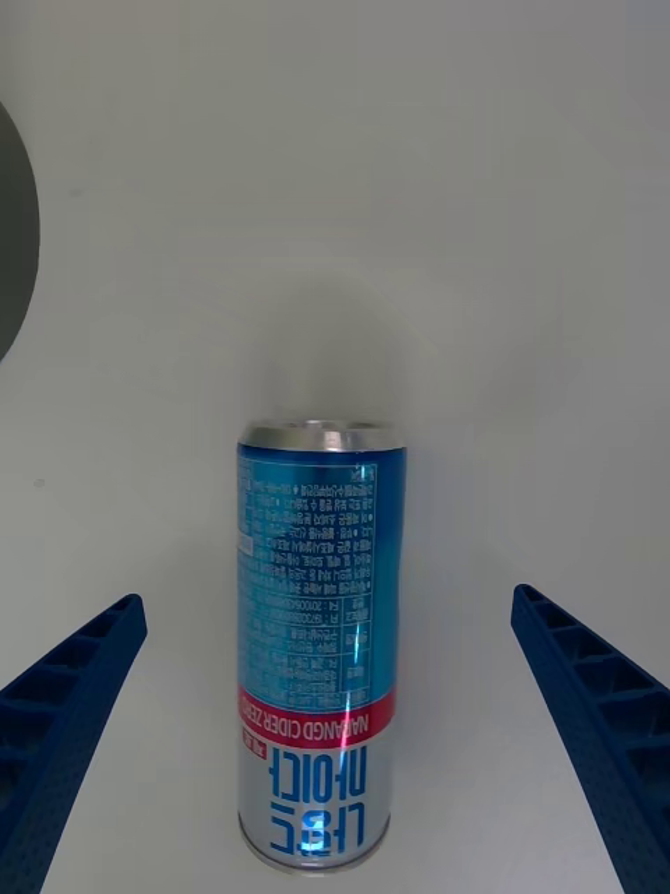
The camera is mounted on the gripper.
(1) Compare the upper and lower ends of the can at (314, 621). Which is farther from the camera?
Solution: The lower end.
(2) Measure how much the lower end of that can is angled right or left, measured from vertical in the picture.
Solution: 1 degree left.
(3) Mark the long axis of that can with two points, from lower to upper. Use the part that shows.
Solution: (309, 871) and (317, 421)
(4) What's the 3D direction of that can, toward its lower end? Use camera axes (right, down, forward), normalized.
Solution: (-0.02, 0.99, 0.11)
